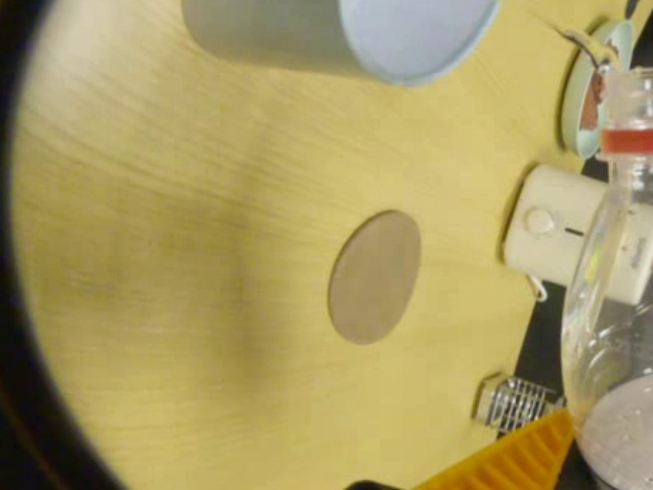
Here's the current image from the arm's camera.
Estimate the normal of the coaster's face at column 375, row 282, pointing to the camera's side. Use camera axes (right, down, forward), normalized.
x=0.70, y=0.31, z=-0.65
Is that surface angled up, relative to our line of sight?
no
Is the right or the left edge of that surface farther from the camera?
right
